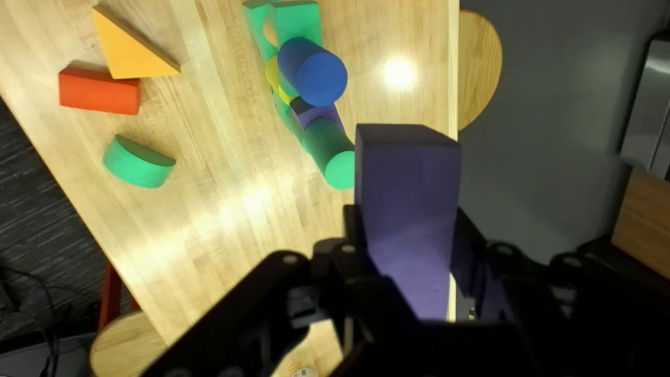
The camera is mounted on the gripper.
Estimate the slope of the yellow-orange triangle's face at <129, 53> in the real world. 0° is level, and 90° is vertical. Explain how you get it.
Normal (right, down, forward): [0.41, 0.41, -0.81]
Up: [0.36, 0.46, -0.81]
Result: 4 degrees

